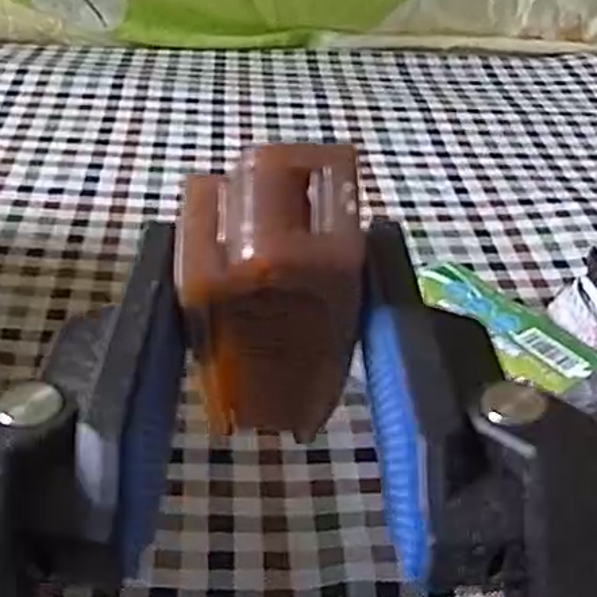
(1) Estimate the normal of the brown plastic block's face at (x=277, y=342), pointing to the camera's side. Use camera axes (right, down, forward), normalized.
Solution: x=0.04, y=0.71, z=-0.71
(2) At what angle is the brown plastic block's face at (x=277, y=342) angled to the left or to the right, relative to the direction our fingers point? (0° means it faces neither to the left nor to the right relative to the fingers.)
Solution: 0 degrees
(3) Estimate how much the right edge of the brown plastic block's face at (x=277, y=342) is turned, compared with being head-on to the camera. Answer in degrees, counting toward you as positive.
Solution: -1
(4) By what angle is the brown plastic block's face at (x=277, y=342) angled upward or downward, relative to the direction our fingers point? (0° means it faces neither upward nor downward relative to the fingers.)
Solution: down by 12 degrees
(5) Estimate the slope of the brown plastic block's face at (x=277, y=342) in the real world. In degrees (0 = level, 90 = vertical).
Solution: 83 degrees
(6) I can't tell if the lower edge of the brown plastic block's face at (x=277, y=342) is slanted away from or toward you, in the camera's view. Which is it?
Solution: away
